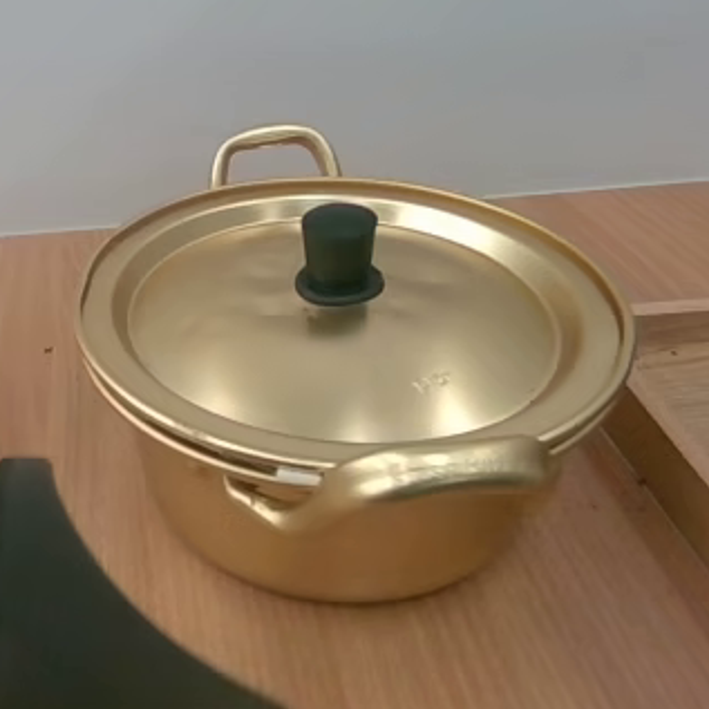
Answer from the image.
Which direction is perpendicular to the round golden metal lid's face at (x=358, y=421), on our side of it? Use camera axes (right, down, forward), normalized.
[0.05, -0.82, -0.58]
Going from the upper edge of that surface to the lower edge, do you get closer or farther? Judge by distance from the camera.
closer
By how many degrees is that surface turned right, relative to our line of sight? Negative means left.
5
